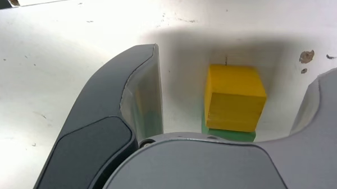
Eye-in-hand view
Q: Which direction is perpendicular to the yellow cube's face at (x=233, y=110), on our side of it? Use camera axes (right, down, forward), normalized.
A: (-0.12, 0.63, -0.77)
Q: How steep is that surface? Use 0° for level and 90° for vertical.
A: 3 degrees
